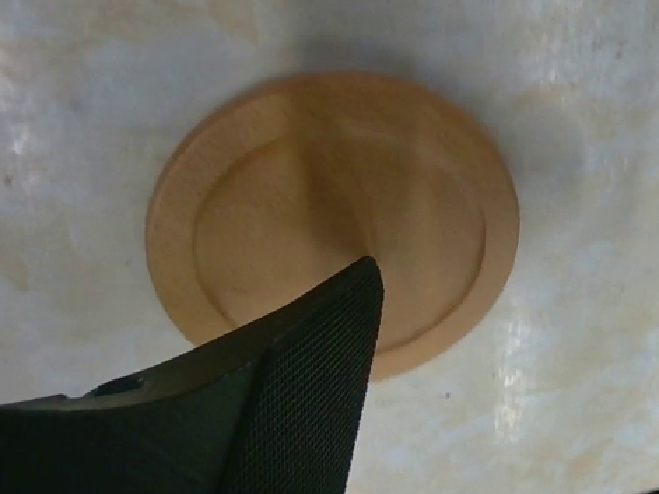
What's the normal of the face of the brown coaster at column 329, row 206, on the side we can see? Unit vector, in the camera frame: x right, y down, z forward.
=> x=0.06, y=0.52, z=-0.85
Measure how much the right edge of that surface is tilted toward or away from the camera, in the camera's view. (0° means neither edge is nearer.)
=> 3 deg away
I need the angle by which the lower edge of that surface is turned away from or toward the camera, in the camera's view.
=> 28 deg away
